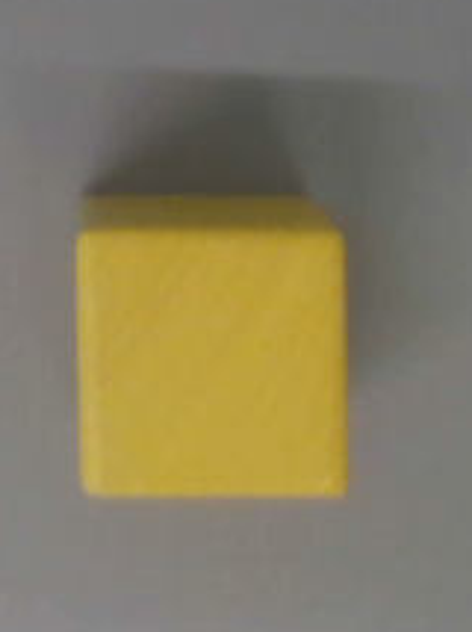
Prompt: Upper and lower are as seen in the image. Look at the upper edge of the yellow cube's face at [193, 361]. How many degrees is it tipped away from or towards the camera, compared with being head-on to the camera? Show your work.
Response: Normal (right, down, forward): (0.09, 0.09, -0.99)
Result: towards the camera by 7 degrees

